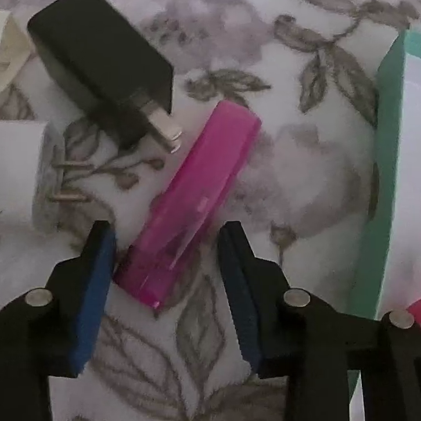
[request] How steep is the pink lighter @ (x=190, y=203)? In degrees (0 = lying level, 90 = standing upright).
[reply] 3°.
